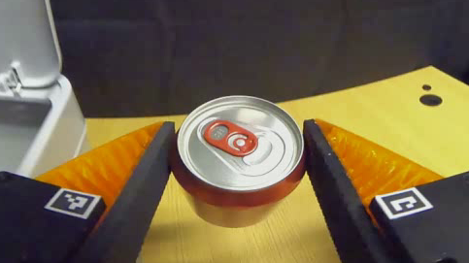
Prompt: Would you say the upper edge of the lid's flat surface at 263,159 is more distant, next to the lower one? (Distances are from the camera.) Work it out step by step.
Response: Normal (right, down, forward): [0.05, -0.30, -0.95]
Result: yes

